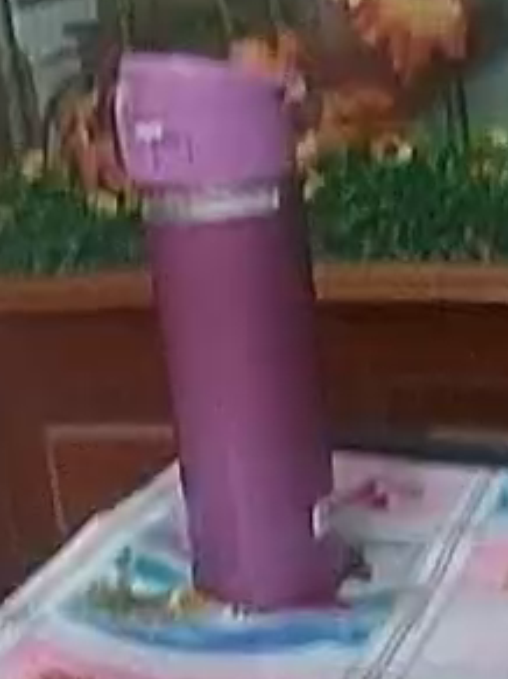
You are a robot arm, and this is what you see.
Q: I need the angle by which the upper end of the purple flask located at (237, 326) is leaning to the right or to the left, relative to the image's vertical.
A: 7° left
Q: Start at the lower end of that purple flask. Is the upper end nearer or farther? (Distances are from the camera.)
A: Nearer
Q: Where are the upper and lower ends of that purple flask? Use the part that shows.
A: (199, 46) and (266, 610)
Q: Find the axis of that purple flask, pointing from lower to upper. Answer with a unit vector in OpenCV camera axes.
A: (-0.09, -0.97, -0.22)
